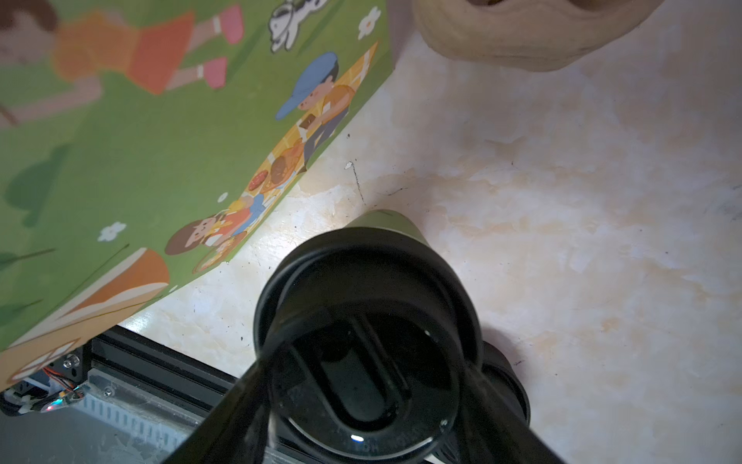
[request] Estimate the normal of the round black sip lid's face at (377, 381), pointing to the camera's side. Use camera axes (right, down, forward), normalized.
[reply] x=-0.03, y=0.26, z=-0.96
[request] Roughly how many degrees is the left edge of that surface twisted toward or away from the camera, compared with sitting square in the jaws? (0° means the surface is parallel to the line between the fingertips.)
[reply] Away from the camera by 4 degrees
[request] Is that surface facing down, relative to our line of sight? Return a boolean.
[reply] True
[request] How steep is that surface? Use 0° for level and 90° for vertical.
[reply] 5 degrees
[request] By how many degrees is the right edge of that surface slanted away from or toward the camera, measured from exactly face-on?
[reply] Toward the camera by 1 degree
